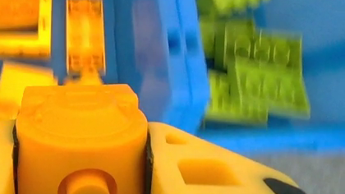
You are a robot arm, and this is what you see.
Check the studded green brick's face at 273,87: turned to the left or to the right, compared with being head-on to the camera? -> To the right.
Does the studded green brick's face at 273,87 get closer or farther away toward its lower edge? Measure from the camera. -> Closer.
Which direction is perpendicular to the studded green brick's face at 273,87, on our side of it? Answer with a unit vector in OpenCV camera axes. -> (0.49, -0.17, -0.85)
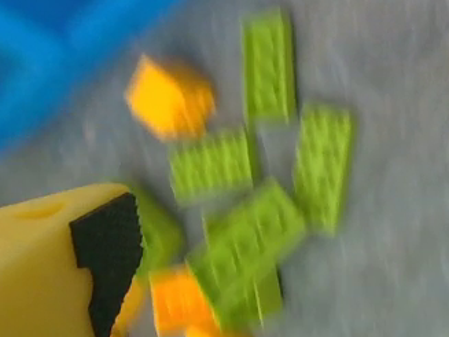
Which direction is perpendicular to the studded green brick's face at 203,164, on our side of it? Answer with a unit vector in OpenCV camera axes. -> (-0.66, 0.11, -0.74)
